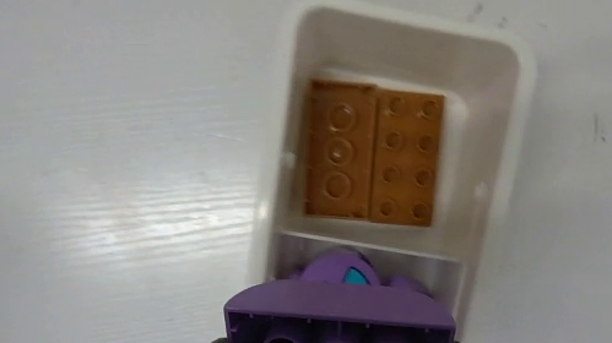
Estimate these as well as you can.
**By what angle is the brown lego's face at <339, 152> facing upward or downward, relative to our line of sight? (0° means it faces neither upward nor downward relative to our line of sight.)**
upward by 4°

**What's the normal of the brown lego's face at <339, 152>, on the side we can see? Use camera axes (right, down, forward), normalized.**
[-0.05, -0.03, -1.00]

